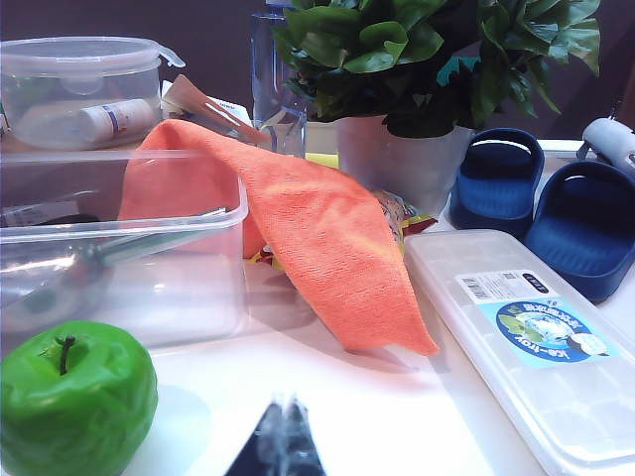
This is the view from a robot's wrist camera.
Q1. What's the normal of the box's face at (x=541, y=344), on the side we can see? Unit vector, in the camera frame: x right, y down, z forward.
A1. x=-0.04, y=-0.87, z=-0.49

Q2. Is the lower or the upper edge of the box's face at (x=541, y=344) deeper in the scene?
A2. Upper.

